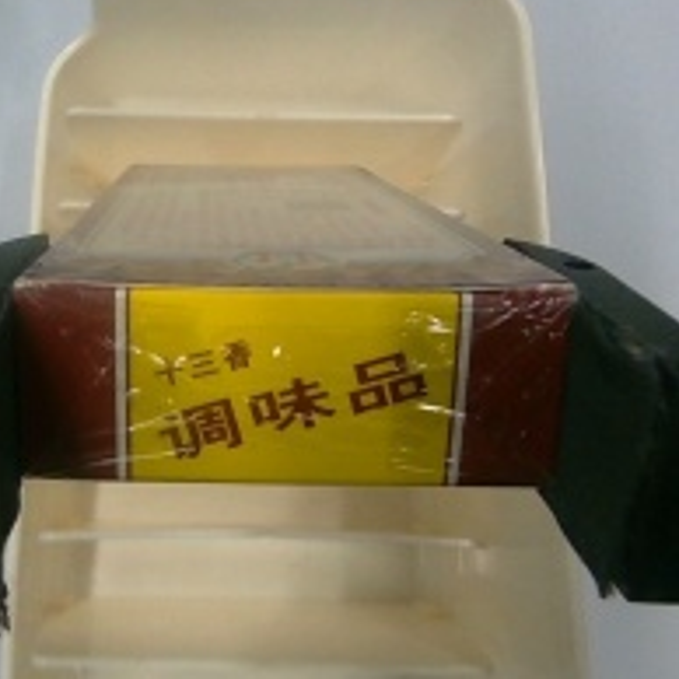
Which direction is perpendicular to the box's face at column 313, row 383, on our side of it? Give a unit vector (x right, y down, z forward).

(0.17, 0.36, -0.92)

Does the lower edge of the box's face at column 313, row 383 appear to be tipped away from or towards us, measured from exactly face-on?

Away

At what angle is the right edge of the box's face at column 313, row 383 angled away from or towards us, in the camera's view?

Away by 8 degrees

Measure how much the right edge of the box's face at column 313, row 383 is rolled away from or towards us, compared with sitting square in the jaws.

Towards by 1 degree

